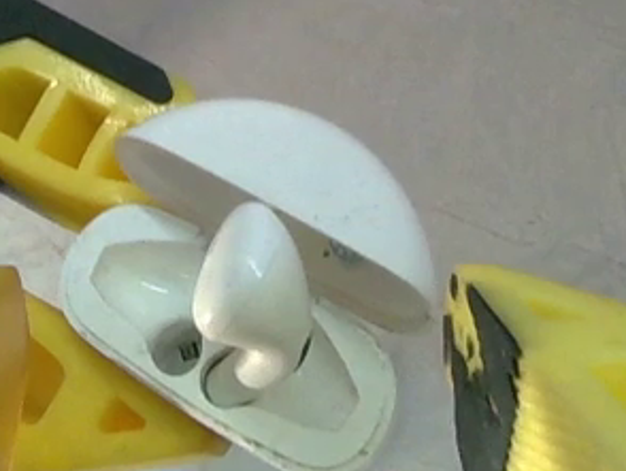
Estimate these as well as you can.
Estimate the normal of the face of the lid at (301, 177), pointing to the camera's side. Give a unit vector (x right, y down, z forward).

[0.13, -0.36, -0.92]

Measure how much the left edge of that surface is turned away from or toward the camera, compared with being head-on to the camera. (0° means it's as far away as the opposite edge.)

Toward the camera by 8 deg

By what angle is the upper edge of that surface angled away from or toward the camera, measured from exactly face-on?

Away from the camera by 25 deg

